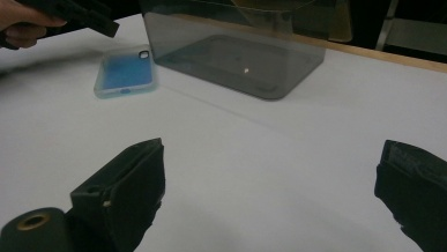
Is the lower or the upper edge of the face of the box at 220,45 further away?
The lower edge.
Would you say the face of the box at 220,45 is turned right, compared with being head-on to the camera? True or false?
False.
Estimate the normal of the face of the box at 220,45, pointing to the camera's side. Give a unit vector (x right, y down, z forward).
[-0.61, 0.51, -0.60]
